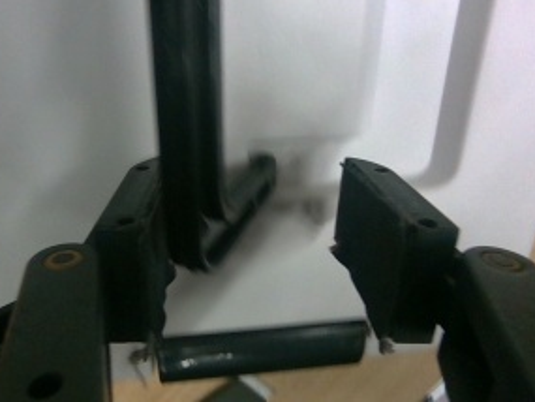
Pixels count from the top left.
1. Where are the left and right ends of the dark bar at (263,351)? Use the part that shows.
(159,363) and (370,338)
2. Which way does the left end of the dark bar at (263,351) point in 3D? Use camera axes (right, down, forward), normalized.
(-0.98, 0.09, -0.17)
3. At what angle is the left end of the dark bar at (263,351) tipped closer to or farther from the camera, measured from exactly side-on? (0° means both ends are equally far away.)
Closer to the camera by 7°
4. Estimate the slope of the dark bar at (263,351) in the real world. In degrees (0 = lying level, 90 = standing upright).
2°
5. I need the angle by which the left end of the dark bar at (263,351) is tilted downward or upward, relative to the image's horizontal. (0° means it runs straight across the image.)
Downward by 7°
